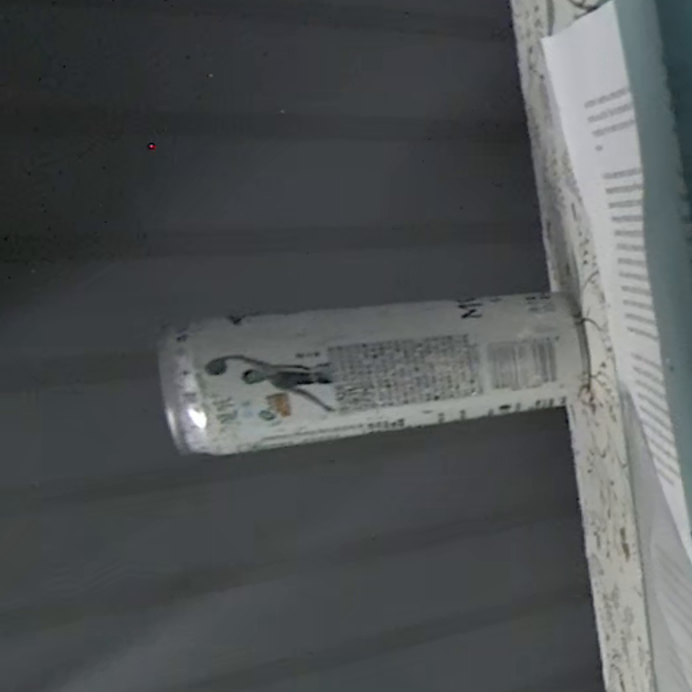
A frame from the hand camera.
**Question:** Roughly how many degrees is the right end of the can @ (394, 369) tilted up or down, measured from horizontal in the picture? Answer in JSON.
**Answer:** {"direction": "up", "degrees": 7}

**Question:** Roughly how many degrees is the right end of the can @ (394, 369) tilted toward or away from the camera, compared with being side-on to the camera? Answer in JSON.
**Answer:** {"direction": "away", "degrees": 2}

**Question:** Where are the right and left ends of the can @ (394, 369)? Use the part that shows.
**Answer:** (580, 345) and (162, 399)

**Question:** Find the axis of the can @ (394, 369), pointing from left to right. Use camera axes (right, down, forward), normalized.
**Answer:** x=0.99, y=-0.15, z=0.01

